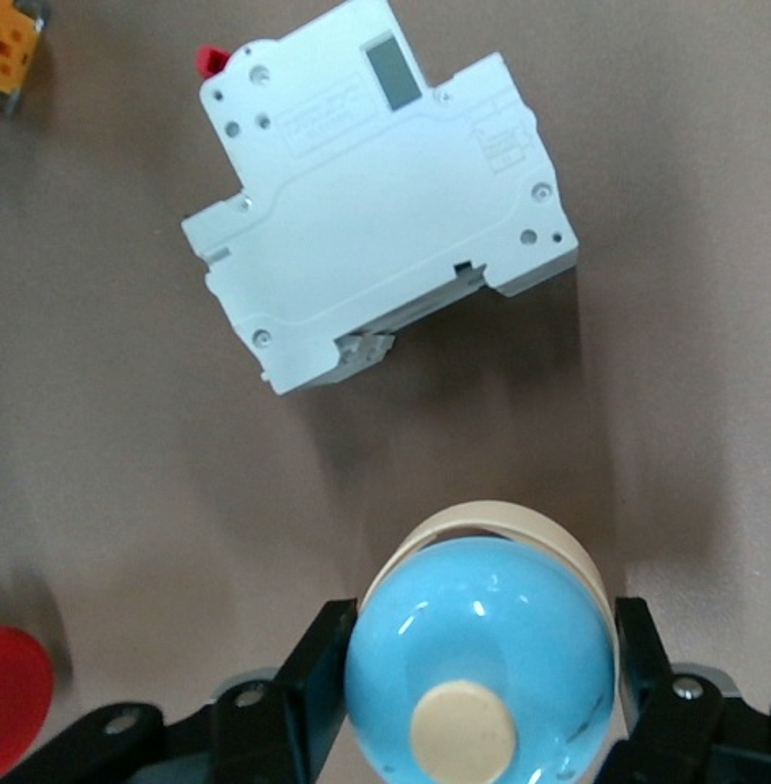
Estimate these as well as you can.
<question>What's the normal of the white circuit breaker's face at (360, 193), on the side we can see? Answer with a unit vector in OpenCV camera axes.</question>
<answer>[-0.28, 0.08, -0.96]</answer>
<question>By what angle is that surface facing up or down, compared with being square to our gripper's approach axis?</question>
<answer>2 degrees up</answer>
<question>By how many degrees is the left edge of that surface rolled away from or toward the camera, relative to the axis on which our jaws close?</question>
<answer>4 degrees away</answer>
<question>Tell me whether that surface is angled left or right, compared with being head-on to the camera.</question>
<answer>Left</answer>
